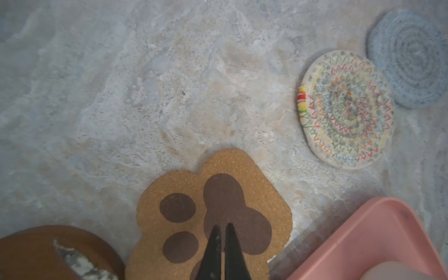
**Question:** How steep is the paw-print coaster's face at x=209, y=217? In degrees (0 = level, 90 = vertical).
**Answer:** 2 degrees.

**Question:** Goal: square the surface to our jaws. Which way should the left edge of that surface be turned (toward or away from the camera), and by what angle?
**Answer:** Turn it away from the camera by 9 degrees.

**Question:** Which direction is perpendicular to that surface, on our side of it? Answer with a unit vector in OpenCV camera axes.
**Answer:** x=0.17, y=-0.12, z=-0.98

